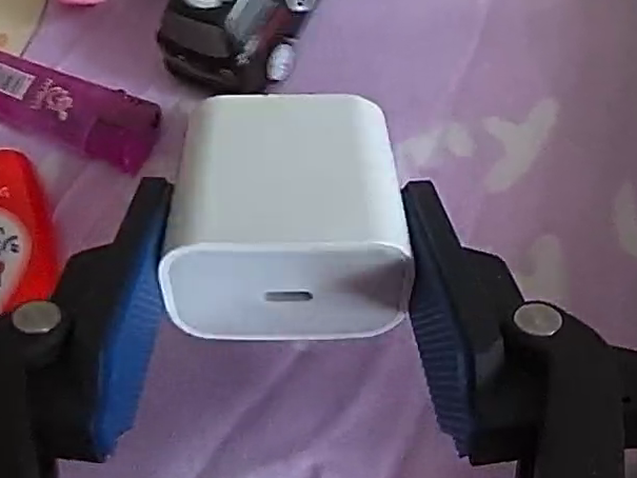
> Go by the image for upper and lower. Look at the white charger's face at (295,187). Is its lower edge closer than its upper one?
Yes
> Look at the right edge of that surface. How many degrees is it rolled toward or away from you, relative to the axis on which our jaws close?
1 deg toward
